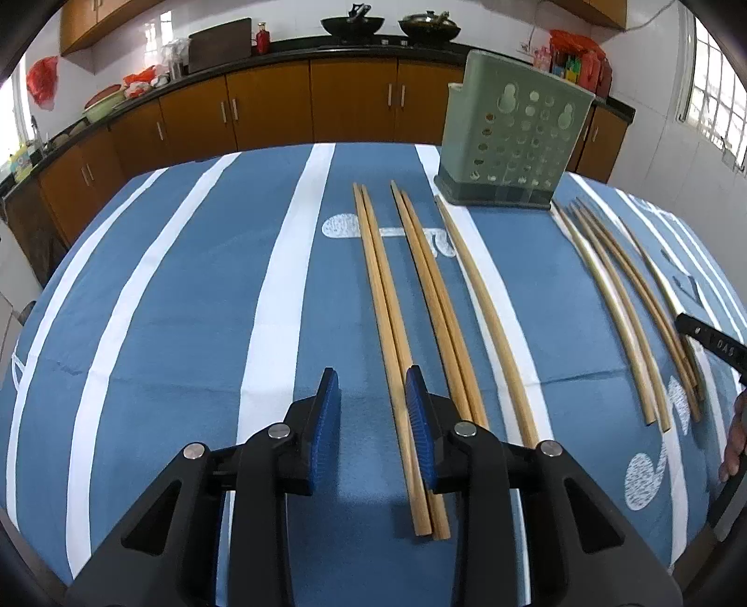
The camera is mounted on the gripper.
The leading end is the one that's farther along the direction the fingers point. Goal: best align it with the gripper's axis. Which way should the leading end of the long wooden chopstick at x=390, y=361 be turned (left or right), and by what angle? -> Turn it 9 deg right
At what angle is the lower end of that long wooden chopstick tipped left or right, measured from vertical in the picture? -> 11 deg right
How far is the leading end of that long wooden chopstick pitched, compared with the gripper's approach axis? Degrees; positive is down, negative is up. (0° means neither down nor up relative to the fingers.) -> -36
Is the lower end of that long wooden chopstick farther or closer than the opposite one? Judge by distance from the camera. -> Closer
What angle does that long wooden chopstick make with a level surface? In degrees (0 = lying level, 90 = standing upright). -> 0 deg
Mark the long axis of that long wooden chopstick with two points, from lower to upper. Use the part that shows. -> x=423, y=535 and x=356, y=183
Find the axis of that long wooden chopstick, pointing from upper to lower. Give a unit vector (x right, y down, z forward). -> (0.14, 0.78, -0.62)
